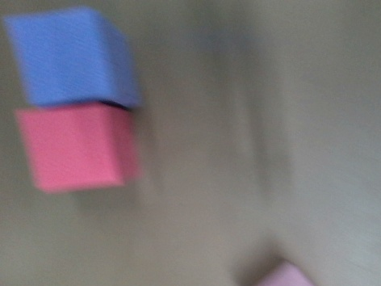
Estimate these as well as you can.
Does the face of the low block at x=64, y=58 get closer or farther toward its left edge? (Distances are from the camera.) Farther
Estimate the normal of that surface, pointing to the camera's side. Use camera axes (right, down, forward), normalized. [-0.18, 0.00, -0.98]
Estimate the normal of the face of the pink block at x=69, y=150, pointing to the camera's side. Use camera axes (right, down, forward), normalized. [-0.14, 0.03, -0.99]
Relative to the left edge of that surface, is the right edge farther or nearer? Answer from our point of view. Nearer
